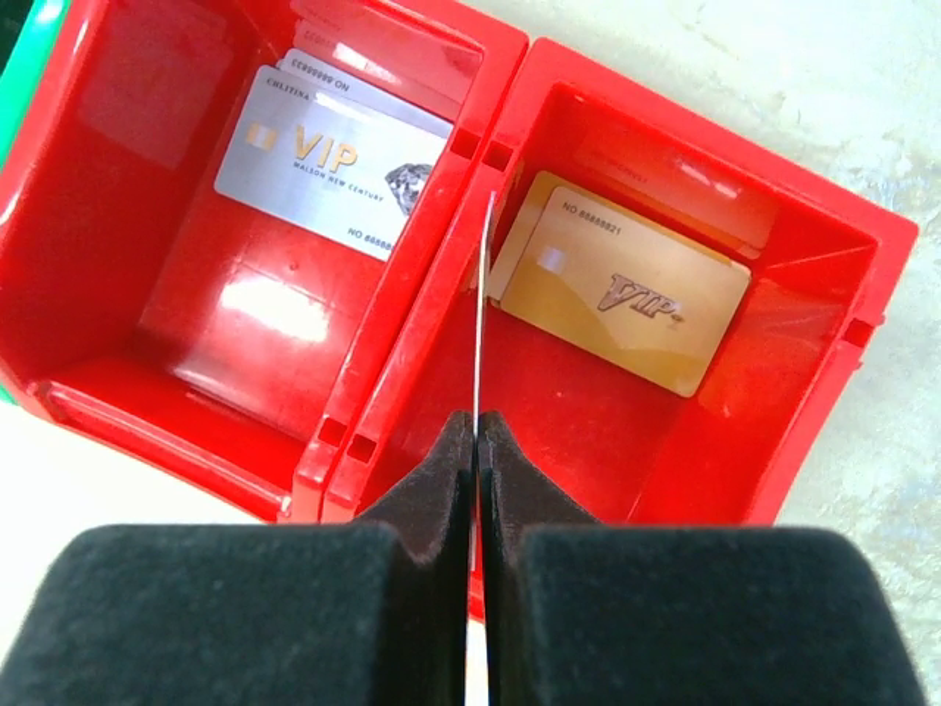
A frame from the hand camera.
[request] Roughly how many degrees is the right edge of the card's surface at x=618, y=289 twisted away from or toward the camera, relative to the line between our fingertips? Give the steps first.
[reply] Normal (right, down, forward): x=-0.02, y=0.06, z=-1.00
Line between the fingertips: x=1.00, y=-0.01, z=-0.02
Result: 0°.
